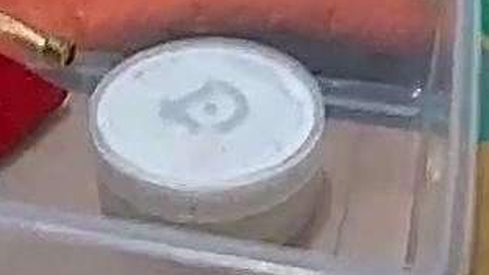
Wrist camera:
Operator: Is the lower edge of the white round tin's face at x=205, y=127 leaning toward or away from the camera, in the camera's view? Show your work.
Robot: Normal (right, down, forward): x=-0.03, y=-0.75, z=-0.67
Result: Toward
